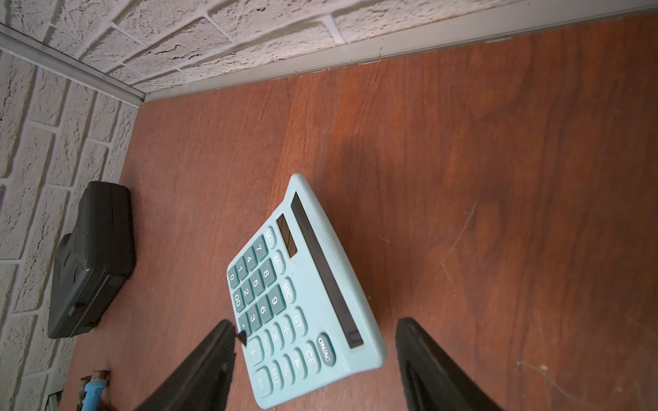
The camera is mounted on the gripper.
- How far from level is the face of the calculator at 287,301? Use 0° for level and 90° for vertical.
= 6 degrees
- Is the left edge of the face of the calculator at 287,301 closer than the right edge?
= No
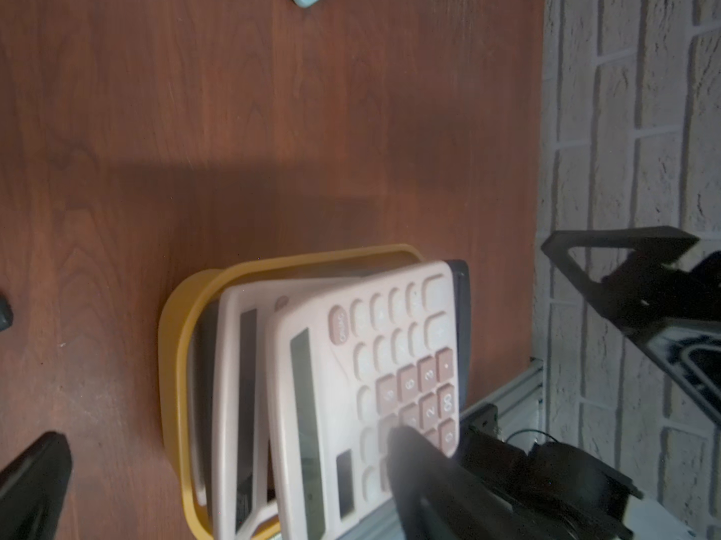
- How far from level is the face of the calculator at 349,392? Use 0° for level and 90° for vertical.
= 3 degrees
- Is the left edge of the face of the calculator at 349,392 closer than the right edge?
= Yes
